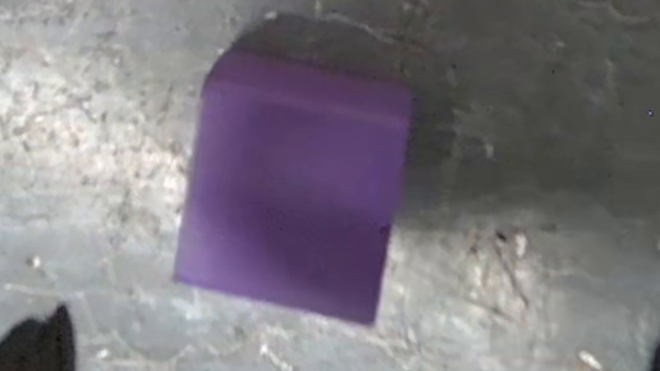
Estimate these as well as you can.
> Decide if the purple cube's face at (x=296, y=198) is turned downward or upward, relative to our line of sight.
down
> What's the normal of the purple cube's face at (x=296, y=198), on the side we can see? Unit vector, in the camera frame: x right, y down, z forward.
(-0.10, 0.38, -0.92)
